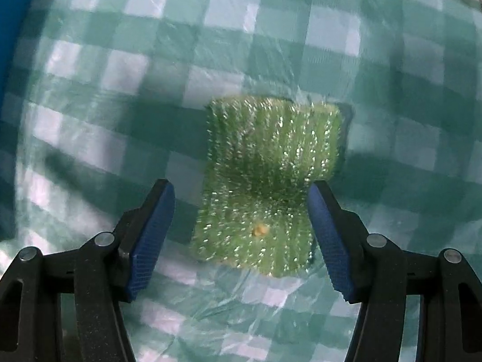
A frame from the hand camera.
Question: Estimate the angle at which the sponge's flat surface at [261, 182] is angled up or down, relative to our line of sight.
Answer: 4 deg down.

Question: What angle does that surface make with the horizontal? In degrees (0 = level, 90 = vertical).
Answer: 5 deg.

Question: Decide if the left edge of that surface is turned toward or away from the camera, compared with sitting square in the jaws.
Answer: Away from the camera.

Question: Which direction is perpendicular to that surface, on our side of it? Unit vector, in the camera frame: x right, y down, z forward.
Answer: [-0.15, 0.06, -0.99]

